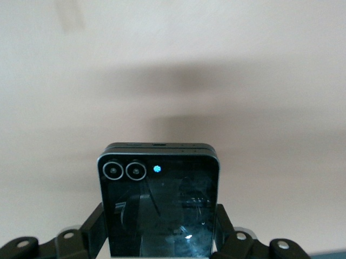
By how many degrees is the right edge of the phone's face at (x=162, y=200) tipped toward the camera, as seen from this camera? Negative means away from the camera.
4
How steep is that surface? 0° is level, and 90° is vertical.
5°
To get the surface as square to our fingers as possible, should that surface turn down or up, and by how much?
turn it up by 13°
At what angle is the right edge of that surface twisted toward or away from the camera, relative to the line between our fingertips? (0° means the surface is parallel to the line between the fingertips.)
toward by 1°
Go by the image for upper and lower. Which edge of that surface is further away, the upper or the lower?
lower
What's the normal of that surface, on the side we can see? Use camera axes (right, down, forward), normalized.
[-0.02, 0.30, -0.95]
